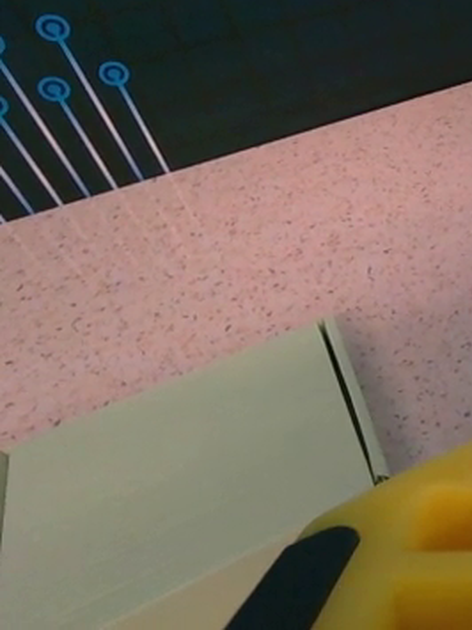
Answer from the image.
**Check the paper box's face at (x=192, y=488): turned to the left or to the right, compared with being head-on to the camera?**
left

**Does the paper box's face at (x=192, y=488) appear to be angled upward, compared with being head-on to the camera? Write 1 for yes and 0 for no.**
1

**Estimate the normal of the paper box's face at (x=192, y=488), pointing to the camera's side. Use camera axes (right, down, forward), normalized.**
[-0.35, -0.64, -0.69]

